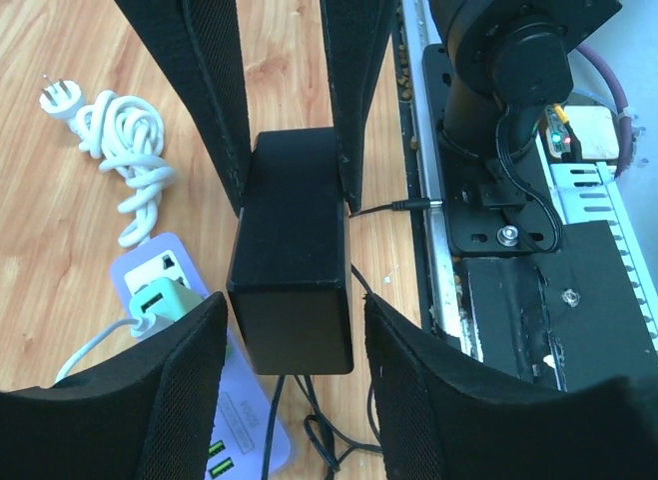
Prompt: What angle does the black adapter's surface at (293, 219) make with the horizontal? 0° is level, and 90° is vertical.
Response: 14 deg

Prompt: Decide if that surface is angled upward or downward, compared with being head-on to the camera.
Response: up

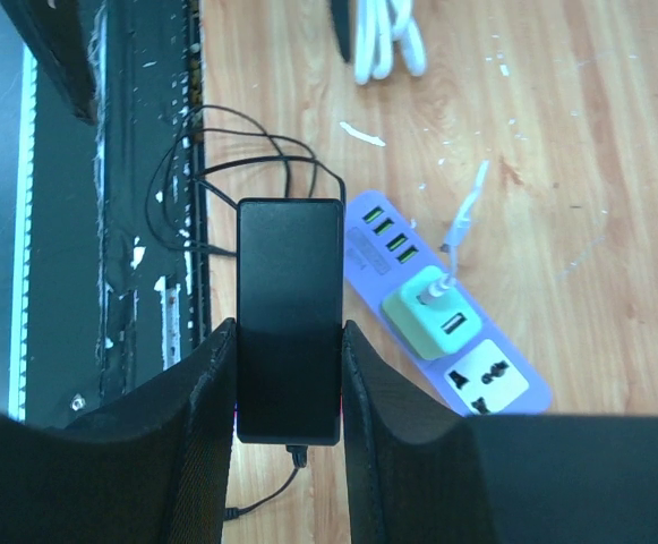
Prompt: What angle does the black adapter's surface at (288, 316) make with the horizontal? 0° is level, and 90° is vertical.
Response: 14 deg

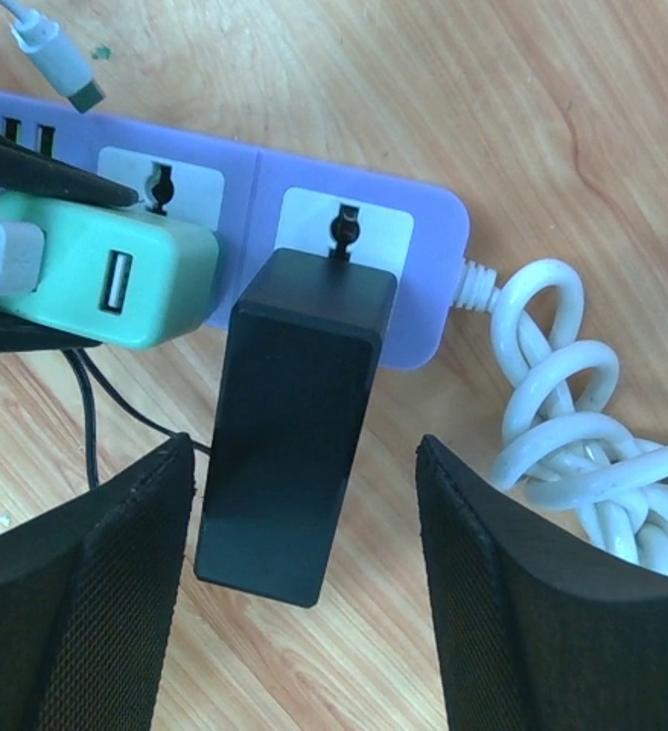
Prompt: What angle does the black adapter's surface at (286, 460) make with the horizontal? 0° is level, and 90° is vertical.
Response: 3 deg

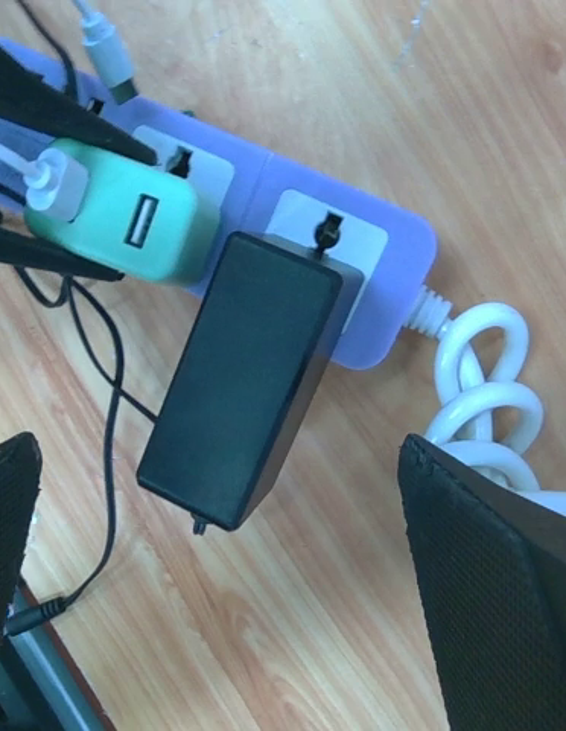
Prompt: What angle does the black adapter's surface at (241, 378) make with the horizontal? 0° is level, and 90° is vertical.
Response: 4 deg

